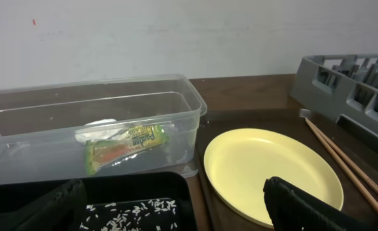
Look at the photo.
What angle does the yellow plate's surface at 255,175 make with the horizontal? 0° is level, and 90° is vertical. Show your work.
Normal (right, down, forward): x=0.05, y=-0.84, z=-0.54
Up: x=0.05, y=-0.85, z=-0.52
Result: 1°
